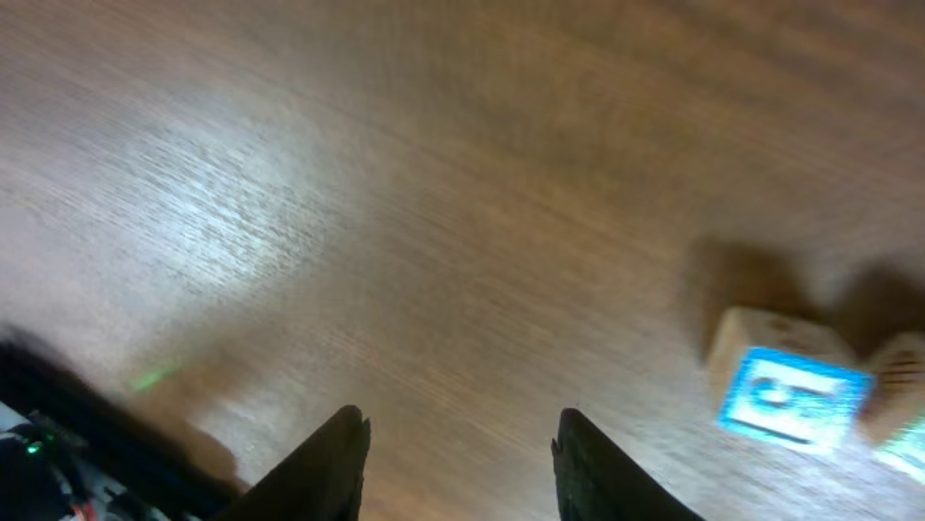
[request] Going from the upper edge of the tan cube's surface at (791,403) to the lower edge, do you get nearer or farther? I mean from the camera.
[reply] Farther
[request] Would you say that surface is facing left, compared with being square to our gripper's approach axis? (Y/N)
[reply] Y
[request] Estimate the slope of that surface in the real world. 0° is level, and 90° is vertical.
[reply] 3 degrees
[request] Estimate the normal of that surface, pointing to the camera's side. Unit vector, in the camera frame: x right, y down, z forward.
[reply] (-0.31, 0.32, -0.90)
